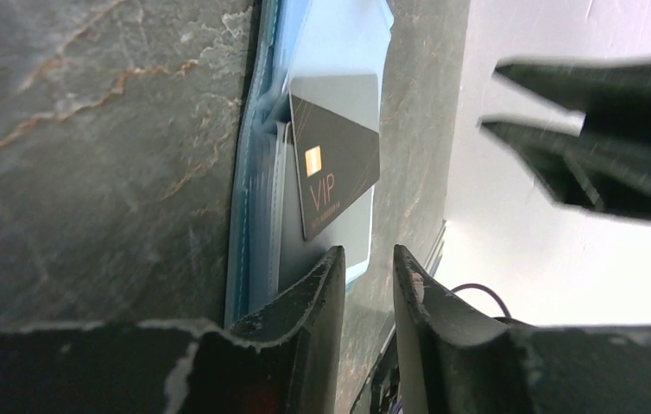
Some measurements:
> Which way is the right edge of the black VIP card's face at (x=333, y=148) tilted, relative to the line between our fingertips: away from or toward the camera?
away from the camera
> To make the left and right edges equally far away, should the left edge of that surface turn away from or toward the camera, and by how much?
turn it away from the camera by 66°
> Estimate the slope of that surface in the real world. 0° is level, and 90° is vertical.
5°
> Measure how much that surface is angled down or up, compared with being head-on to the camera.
down by 2°
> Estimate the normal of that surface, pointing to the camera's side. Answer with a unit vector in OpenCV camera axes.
(0.91, 0.07, -0.42)
